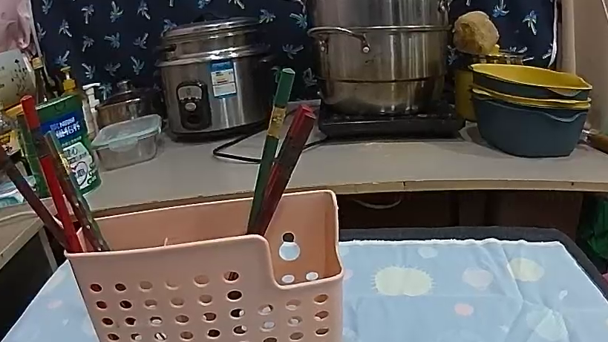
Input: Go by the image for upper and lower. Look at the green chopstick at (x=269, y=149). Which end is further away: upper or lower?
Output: The lower end
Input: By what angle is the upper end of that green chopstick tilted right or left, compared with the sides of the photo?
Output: Right by 14 degrees
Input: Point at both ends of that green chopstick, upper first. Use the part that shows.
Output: (x=289, y=68) and (x=250, y=232)
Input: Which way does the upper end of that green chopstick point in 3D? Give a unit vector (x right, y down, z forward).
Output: (0.24, -0.87, -0.43)
